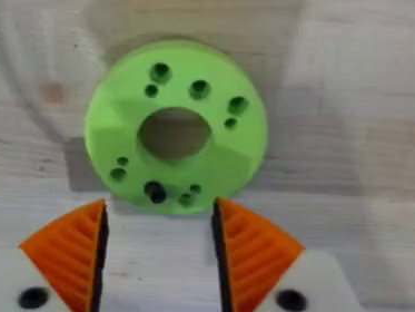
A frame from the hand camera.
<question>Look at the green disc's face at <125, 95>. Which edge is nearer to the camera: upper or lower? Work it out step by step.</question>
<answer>Normal (right, down, forward): (0.06, 0.47, -0.88)
Result: the upper edge</answer>
